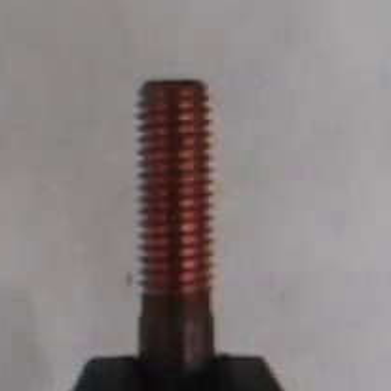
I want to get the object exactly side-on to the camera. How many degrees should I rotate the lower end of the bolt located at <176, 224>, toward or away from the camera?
turn it away from the camera by 8°

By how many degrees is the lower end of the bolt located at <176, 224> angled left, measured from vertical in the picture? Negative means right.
-2

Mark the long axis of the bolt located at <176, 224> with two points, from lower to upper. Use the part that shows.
<180, 371> and <171, 80>

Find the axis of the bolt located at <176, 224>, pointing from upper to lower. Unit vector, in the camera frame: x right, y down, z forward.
(0.04, 0.99, -0.16)

